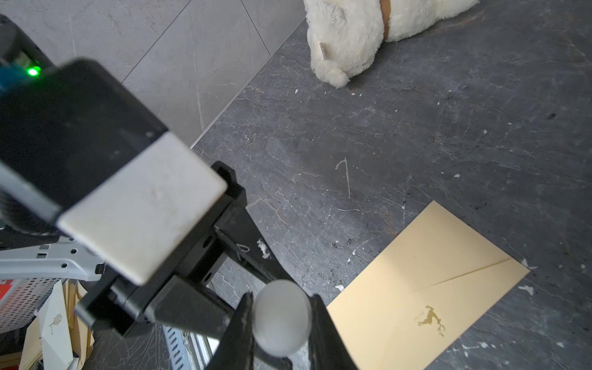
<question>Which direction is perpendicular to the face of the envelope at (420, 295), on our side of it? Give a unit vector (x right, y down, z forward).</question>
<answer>[-0.38, -0.34, -0.86]</answer>
